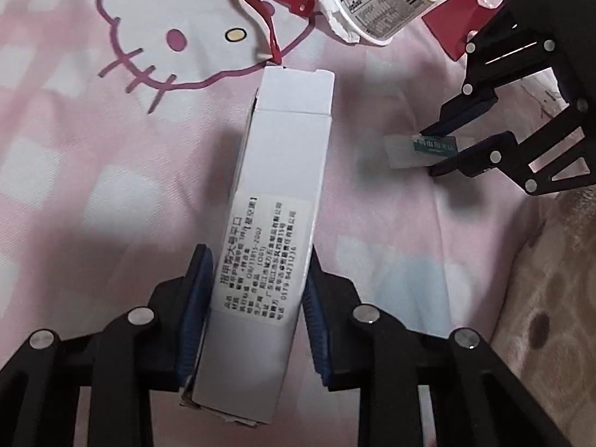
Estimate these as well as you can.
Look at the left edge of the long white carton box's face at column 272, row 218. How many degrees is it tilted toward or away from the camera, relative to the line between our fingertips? away by 6°
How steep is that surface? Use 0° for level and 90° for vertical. 12°
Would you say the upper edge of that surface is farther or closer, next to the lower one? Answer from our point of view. farther
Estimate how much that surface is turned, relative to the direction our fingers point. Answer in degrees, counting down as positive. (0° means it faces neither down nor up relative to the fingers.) -35
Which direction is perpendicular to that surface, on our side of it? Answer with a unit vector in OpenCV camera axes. x=0.02, y=-0.19, z=-0.98
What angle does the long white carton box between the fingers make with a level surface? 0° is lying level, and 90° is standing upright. 0°
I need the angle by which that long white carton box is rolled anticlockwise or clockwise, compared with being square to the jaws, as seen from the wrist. clockwise by 13°
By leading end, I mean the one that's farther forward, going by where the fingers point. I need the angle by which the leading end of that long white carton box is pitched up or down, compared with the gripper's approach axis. up by 56°
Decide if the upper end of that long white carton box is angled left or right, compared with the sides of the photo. right
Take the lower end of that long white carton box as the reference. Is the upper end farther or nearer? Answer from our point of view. farther
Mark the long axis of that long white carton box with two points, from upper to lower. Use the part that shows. column 297, row 66 and column 232, row 419
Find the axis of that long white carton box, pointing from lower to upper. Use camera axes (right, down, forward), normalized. x=0.15, y=-0.97, z=0.20
